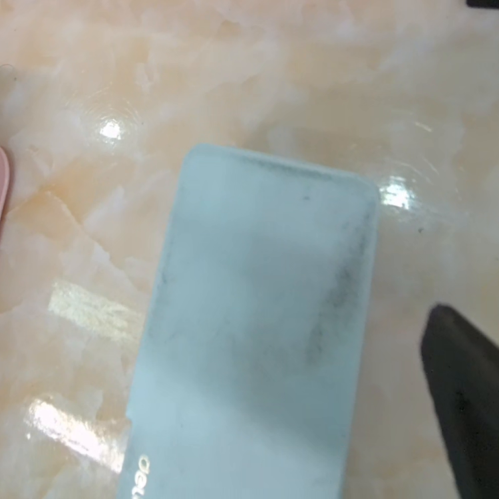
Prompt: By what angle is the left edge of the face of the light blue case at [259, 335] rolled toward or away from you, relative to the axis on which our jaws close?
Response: 18° away from me

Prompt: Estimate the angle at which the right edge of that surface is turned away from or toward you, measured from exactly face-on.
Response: 13° toward me

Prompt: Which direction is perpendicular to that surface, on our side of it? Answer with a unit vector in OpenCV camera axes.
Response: x=-0.23, y=0.03, z=-0.97

